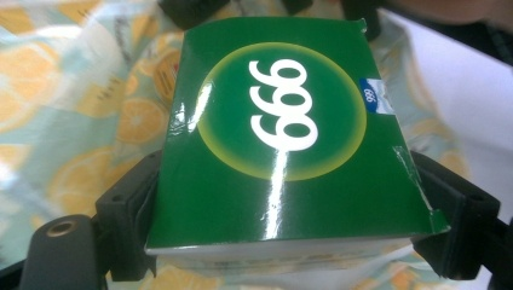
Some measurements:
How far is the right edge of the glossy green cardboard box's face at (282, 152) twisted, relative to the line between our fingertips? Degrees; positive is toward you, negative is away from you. 0
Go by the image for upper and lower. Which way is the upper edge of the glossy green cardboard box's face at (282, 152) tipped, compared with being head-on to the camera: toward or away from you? Away.
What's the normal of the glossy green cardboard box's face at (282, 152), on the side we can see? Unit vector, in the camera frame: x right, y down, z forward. x=0.00, y=-0.45, z=-0.89
